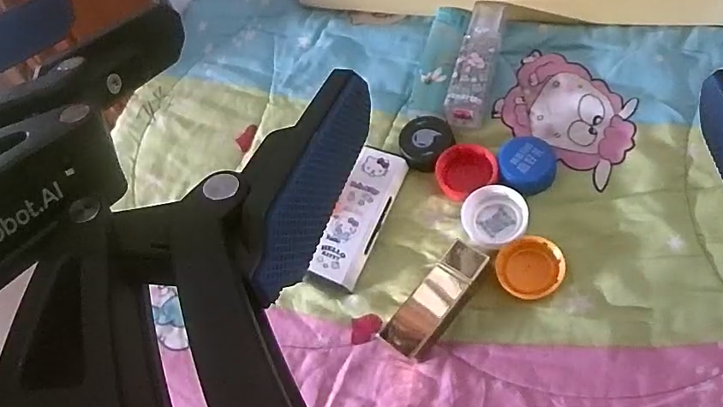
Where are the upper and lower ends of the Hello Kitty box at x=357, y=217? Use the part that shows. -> x=388, y=150 and x=328, y=284
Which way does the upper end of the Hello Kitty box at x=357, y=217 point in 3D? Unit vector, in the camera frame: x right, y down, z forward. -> x=0.40, y=-0.87, z=0.29
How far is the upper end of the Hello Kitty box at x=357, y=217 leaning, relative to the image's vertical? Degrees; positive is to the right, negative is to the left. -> 24
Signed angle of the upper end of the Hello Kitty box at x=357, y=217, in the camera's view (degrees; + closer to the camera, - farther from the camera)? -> -16
